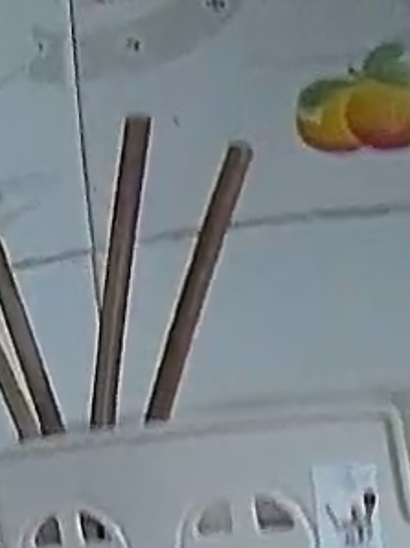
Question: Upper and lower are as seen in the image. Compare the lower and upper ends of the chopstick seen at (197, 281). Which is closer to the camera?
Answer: upper

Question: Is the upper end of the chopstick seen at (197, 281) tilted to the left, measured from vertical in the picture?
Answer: no

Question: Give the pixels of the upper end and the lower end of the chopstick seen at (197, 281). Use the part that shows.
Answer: (243, 142) and (155, 423)

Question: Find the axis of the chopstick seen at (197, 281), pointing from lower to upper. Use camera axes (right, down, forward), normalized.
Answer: [0.25, -0.94, -0.24]

